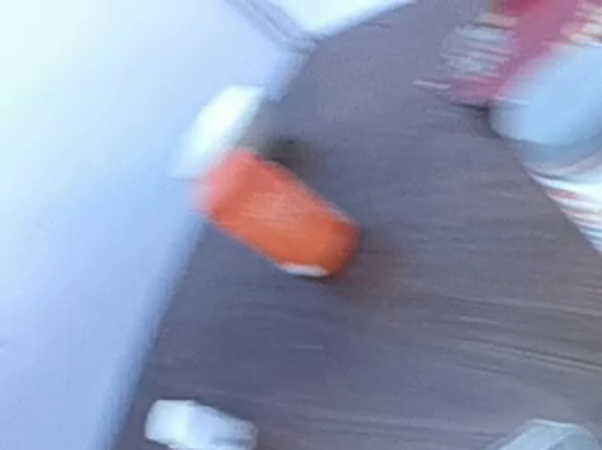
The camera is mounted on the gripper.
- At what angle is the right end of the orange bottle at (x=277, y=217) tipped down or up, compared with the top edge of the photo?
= down by 31 deg
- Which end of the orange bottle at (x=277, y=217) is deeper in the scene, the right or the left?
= the right end
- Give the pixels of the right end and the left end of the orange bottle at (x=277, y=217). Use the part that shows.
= (x=348, y=260) and (x=206, y=174)
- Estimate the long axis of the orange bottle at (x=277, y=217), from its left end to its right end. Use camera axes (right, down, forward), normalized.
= x=0.79, y=0.49, z=0.37
